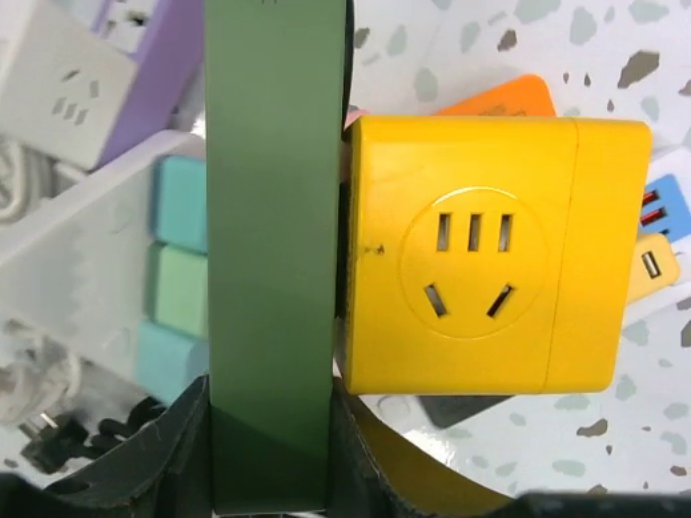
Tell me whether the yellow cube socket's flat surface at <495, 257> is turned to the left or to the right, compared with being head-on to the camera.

Right.

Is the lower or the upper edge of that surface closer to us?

Upper.

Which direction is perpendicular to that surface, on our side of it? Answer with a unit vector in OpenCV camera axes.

(0.16, 0.14, -0.98)

